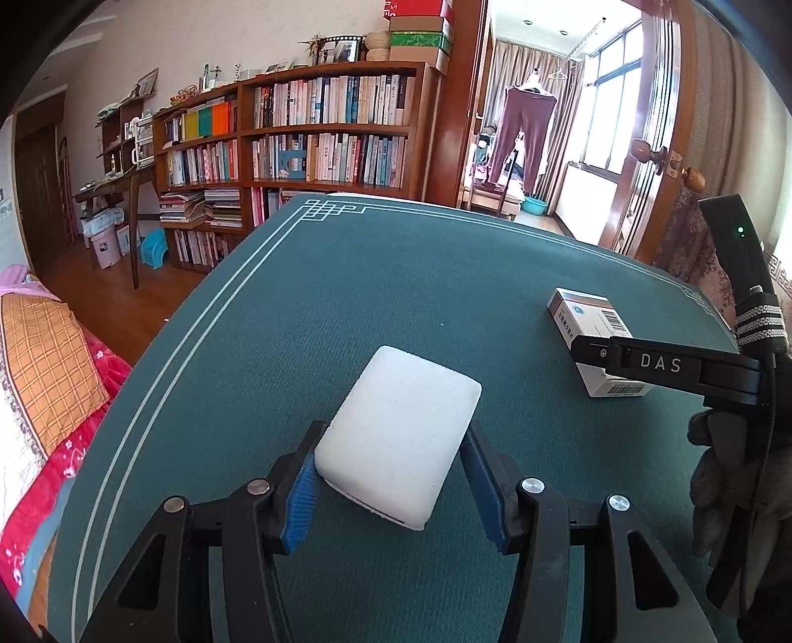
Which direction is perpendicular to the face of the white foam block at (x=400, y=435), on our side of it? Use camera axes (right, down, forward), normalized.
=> x=0.09, y=-0.65, z=-0.75
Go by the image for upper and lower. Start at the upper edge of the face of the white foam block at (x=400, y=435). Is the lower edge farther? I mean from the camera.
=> No
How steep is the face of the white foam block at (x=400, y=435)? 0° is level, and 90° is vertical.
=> 9°
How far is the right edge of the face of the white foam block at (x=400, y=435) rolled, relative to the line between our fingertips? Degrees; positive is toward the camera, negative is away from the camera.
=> -5
